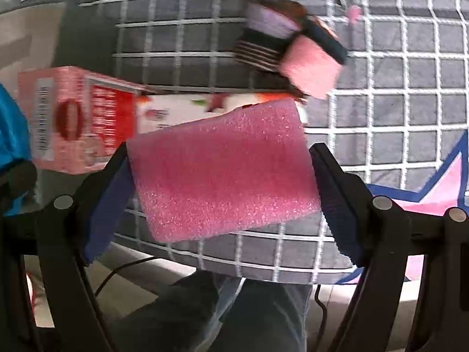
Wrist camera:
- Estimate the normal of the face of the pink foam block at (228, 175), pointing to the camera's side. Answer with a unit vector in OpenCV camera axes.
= x=-0.07, y=0.19, z=-0.98
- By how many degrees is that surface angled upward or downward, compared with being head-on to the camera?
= Down by 11°.
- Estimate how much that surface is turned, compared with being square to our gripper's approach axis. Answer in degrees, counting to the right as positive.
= -7
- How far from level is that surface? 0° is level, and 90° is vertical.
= 9°.
